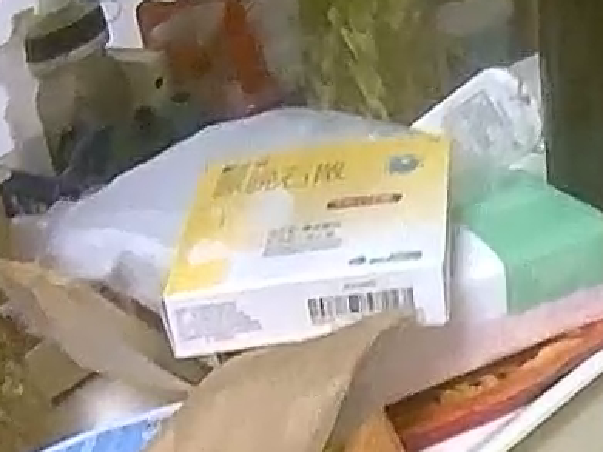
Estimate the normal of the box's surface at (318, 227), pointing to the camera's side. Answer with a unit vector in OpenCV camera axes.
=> [-0.15, -0.84, -0.53]
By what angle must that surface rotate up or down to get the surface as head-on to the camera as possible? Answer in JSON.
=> {"turn": "down", "degrees": 57}
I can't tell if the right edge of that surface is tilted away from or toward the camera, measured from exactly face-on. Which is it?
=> Toward
